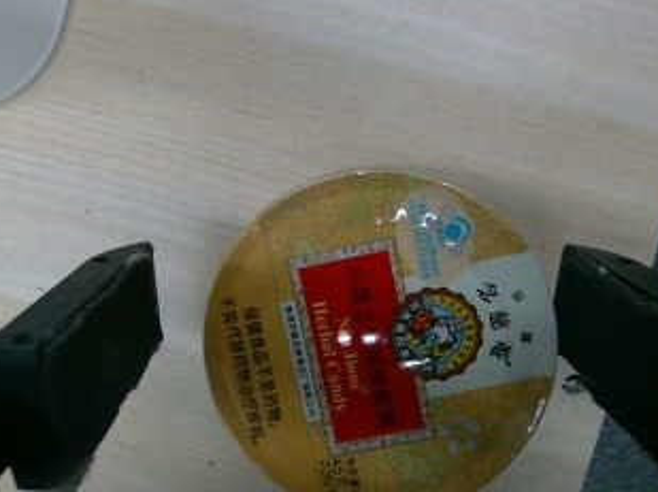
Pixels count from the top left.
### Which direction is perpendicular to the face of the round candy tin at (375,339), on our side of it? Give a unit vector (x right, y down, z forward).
[0.00, 0.07, -1.00]

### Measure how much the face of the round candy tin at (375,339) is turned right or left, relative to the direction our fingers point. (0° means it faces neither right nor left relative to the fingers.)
Left by 3°.

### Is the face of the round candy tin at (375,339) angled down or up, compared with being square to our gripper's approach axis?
Up.

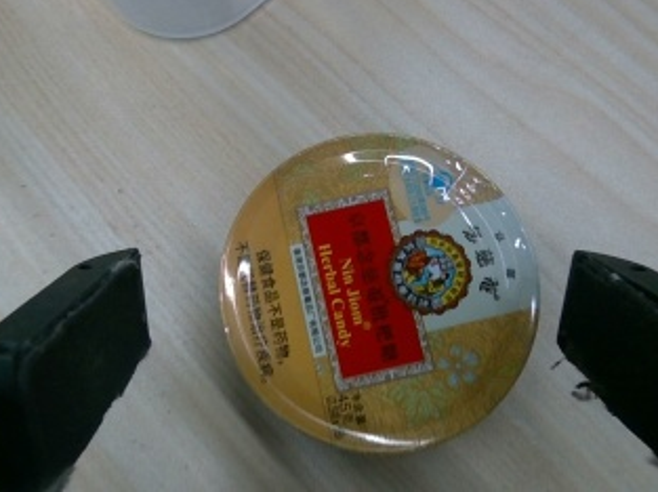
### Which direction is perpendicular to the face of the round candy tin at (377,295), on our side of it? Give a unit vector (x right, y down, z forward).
[0.00, -0.16, -0.99]

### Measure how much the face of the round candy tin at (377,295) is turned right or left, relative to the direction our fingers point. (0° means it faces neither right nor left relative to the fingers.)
Left by 3°.

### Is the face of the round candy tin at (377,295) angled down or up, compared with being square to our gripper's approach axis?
Up.

